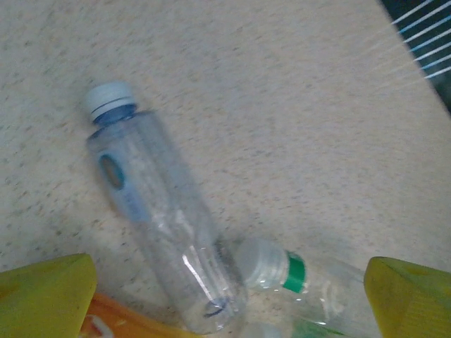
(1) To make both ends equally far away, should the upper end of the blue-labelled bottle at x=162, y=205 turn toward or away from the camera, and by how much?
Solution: Turn it away from the camera by 5°
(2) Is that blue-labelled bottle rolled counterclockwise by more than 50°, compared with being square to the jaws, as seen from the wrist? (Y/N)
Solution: N
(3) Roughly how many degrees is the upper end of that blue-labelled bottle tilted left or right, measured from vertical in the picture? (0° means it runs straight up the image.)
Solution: Left by 28°
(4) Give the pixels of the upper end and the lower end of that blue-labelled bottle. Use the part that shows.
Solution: x=99, y=86 and x=227, y=324
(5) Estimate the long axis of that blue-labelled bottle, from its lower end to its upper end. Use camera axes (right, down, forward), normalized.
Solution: (-0.46, -0.89, -0.07)
